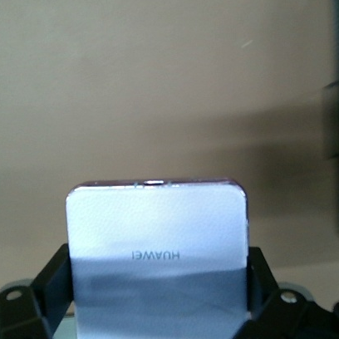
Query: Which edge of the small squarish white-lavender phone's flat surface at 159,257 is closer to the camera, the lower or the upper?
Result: upper
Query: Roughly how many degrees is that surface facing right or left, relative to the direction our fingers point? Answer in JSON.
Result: {"direction": "left", "degrees": 1}
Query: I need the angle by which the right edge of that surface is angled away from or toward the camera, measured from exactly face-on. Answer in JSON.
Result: {"direction": "toward", "degrees": 6}
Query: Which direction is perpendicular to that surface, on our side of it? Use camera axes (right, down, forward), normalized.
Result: x=-0.06, y=0.13, z=-0.99
